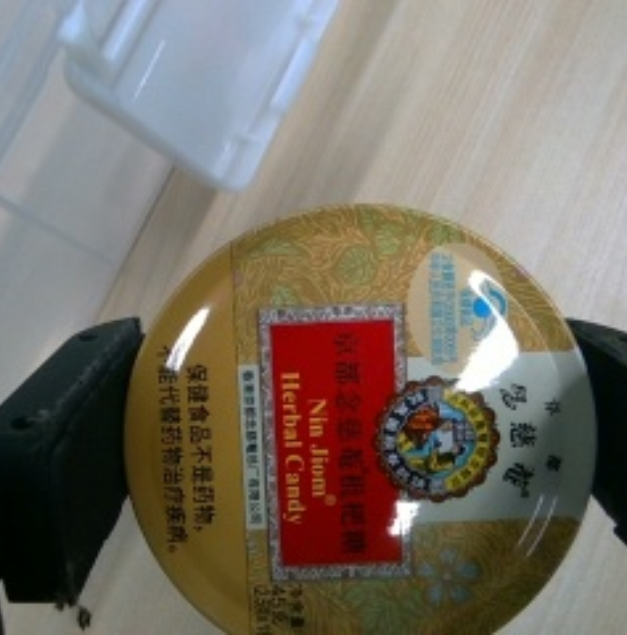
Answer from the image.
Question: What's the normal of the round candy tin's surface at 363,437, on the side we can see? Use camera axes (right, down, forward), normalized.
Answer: x=0.00, y=-0.01, z=-1.00

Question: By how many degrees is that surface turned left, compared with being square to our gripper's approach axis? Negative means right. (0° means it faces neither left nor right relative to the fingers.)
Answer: 2

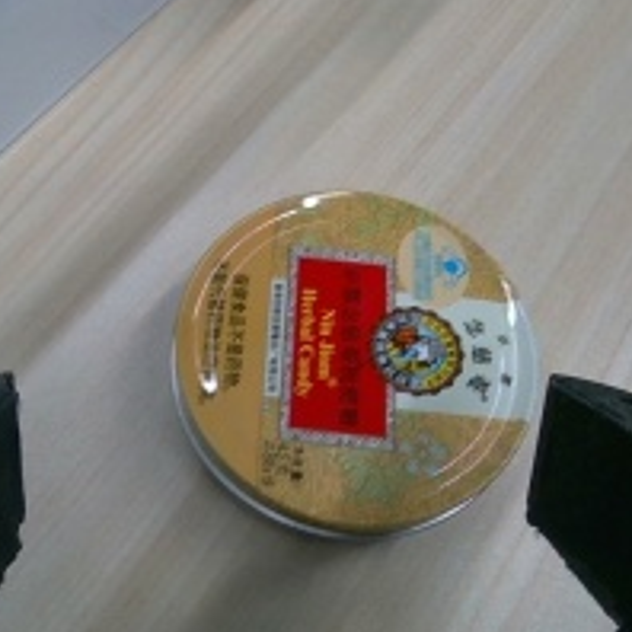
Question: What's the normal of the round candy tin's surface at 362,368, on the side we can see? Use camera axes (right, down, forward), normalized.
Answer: x=0.17, y=-0.44, z=-0.88

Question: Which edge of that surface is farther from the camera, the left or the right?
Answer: The right edge.

